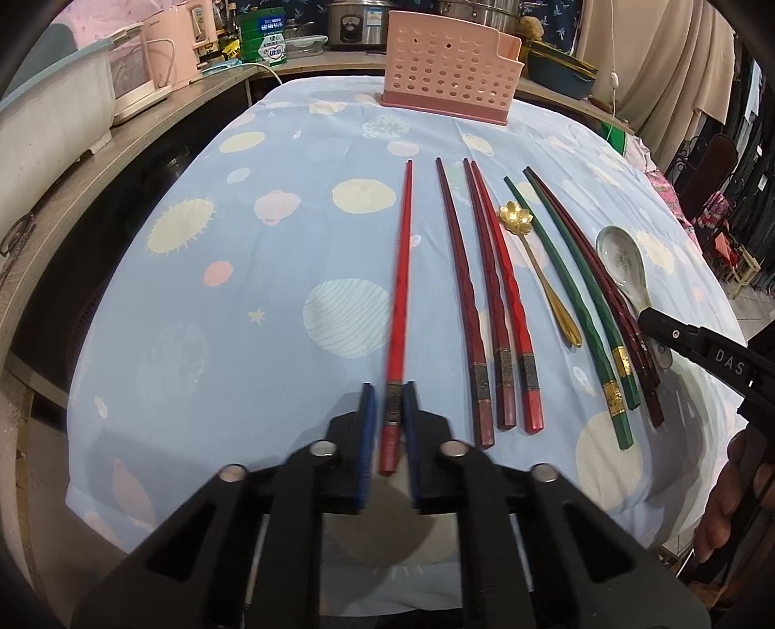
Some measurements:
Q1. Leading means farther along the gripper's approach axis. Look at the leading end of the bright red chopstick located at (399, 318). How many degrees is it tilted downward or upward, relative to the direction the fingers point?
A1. up by 40 degrees

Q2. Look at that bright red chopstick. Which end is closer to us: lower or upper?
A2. lower

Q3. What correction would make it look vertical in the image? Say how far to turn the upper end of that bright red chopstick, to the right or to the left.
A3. turn it left by 4 degrees

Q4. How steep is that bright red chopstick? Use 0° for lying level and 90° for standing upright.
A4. 2 degrees

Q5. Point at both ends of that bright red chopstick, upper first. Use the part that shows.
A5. (409, 159) and (387, 476)

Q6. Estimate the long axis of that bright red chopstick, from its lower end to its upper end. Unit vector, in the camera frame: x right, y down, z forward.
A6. x=0.08, y=-0.82, z=0.56

